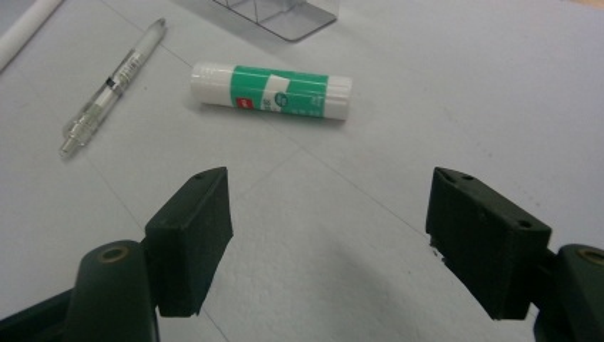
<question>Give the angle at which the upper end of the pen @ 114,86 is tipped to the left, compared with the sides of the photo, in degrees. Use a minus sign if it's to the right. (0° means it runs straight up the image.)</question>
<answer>-37</answer>
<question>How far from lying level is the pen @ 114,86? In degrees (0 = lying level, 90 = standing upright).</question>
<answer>0 deg</answer>
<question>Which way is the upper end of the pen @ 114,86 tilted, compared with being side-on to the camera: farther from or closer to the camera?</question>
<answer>farther</answer>
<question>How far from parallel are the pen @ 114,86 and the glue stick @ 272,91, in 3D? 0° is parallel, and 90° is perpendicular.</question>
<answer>88 deg</answer>
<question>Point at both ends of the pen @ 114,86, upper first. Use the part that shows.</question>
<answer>165,19 and 61,156</answer>
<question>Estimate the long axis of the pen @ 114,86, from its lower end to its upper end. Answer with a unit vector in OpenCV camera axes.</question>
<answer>(0.14, -0.80, 0.58)</answer>
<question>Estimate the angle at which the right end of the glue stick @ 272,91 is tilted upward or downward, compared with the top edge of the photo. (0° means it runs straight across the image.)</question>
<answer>7 deg down</answer>
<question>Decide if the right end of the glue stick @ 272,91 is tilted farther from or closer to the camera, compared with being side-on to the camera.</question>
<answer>closer</answer>
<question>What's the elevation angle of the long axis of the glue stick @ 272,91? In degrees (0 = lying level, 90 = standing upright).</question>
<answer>1 deg</answer>
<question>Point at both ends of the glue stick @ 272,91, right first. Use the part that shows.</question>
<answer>349,101 and 191,81</answer>
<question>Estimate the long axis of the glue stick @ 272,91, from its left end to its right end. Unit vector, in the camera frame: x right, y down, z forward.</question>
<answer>(0.98, 0.15, -0.09)</answer>
